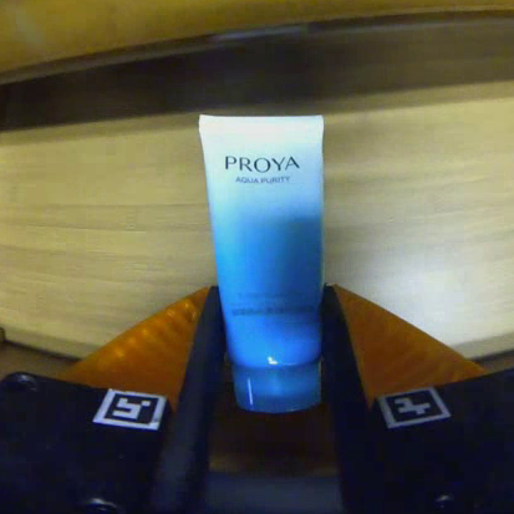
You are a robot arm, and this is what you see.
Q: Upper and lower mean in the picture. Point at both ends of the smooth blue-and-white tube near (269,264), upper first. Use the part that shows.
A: (257,113) and (283,411)
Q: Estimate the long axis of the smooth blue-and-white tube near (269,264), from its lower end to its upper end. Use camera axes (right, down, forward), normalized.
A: [-0.07, -0.96, -0.25]
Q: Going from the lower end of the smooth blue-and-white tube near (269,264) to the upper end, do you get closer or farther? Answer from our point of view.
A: closer
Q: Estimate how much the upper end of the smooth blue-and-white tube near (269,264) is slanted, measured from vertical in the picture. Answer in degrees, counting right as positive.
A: -5
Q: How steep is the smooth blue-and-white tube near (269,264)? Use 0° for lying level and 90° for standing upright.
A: 15 degrees
